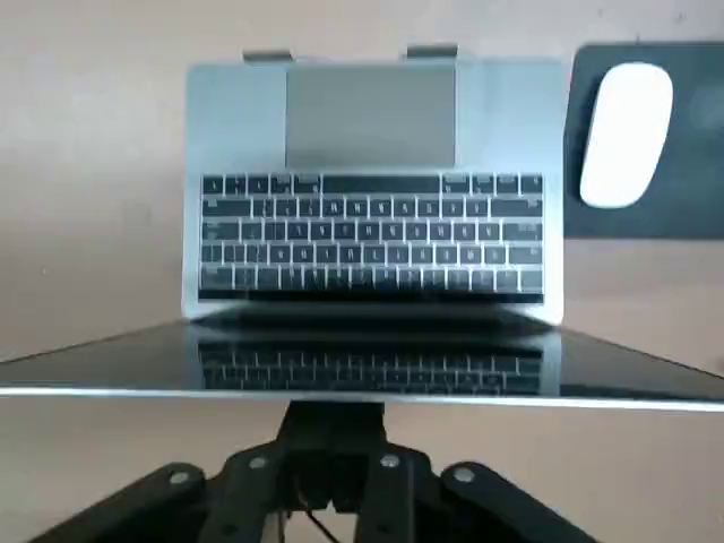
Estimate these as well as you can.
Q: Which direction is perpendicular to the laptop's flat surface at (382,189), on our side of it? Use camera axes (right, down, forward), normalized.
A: [-0.08, 0.00, -1.00]
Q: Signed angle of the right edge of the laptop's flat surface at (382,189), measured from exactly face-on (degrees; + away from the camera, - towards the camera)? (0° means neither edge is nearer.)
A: -2
